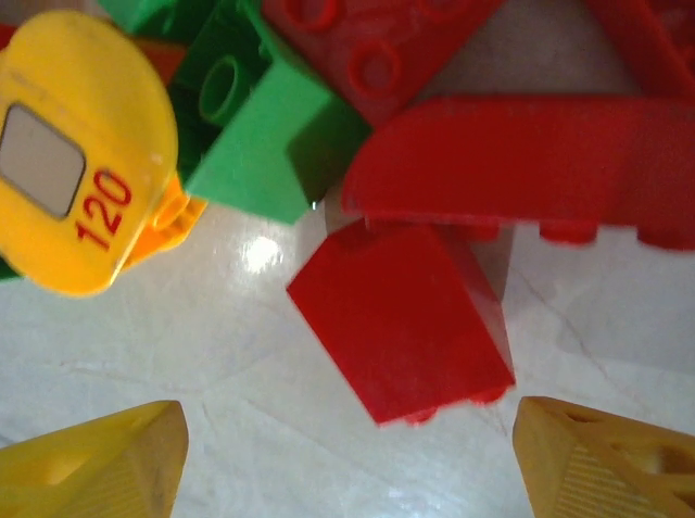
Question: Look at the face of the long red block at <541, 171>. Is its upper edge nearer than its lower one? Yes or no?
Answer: yes

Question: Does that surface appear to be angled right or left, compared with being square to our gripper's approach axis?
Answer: left

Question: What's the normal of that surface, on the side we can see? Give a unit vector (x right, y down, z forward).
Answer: (-0.22, 0.36, -0.90)

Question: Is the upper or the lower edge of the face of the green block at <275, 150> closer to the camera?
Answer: the upper edge

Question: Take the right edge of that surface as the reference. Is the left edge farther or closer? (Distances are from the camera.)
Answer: closer

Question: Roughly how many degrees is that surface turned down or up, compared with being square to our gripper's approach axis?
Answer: 30 degrees down

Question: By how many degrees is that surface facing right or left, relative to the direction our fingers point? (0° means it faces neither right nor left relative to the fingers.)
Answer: 26 degrees right

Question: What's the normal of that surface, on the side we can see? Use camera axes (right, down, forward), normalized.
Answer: (0.39, 0.76, -0.52)

